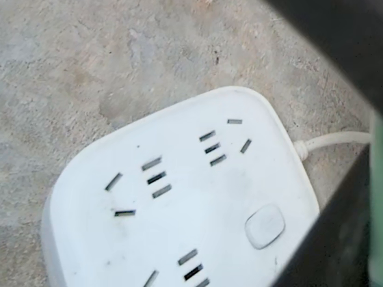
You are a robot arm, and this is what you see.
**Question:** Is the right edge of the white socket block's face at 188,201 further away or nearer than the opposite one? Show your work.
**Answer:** Normal (right, down, forward): [0.21, -0.35, -0.91]
Result: Further away.

